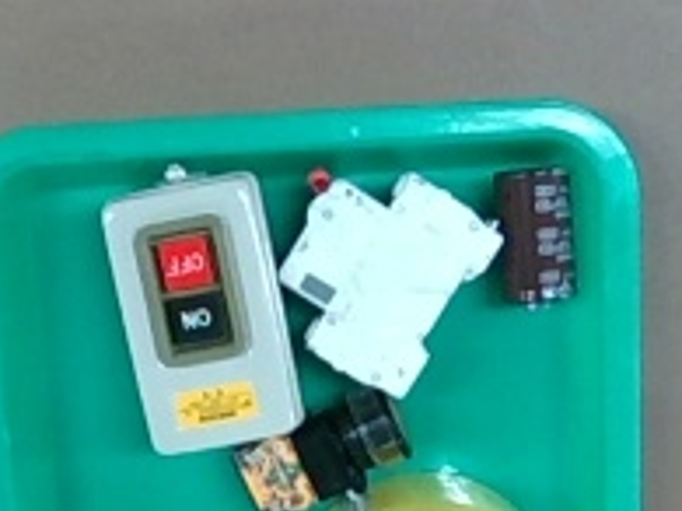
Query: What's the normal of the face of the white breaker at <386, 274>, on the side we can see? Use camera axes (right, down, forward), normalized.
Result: [0.05, 0.05, -1.00]
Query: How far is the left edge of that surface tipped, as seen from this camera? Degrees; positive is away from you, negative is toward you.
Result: -5
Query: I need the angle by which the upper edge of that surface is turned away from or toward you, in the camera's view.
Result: 4° toward
